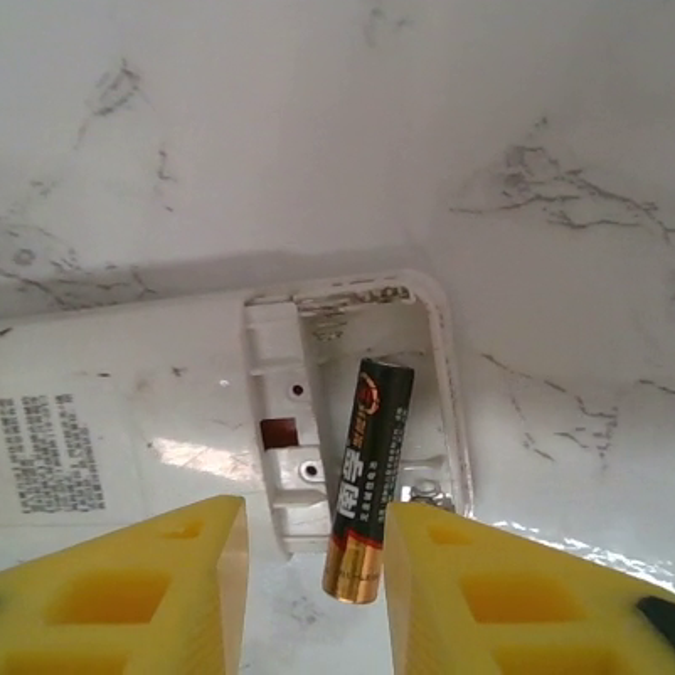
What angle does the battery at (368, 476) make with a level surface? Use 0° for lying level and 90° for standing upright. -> 10°
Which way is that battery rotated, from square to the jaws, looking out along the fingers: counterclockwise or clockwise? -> CW
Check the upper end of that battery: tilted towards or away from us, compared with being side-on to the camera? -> towards
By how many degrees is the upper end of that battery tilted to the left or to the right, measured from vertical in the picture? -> 9° right
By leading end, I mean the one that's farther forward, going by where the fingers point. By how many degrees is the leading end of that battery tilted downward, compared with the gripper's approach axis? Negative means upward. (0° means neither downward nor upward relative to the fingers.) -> -65
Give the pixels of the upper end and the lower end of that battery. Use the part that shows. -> (387, 361) and (347, 602)
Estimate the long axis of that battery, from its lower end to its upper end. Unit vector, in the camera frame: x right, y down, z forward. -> (0.16, -0.98, -0.08)
